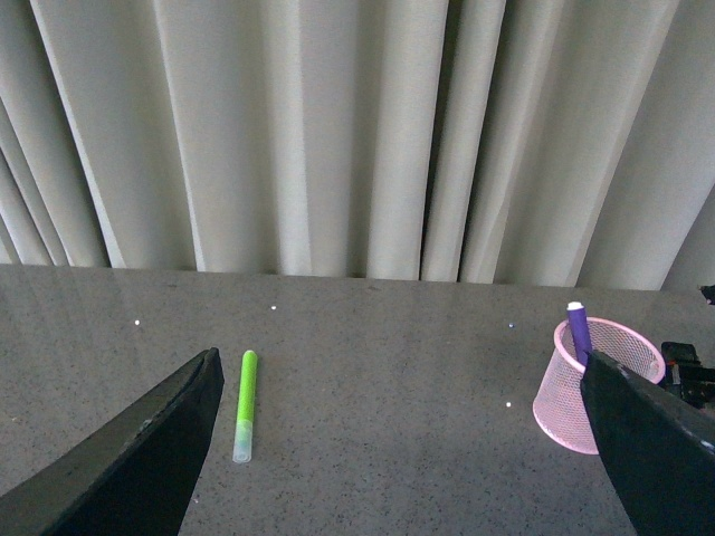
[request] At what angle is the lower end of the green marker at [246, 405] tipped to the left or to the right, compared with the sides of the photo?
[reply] 4° to the left
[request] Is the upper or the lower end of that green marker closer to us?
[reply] the lower end
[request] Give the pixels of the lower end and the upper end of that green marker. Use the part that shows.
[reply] [242, 462] and [250, 351]
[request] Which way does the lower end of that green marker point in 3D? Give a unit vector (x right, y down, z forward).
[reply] x=0.14, y=0.54, z=-0.83
